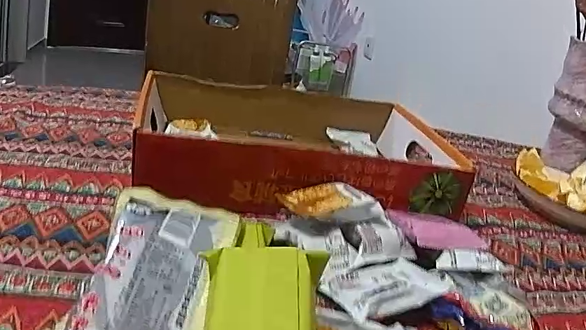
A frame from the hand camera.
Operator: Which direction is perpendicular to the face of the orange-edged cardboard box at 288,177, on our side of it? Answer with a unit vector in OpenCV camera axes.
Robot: [0.19, 0.42, -0.89]
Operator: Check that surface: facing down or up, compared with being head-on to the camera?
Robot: Down.
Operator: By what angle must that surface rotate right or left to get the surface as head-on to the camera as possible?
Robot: Turn it left by 11 deg.
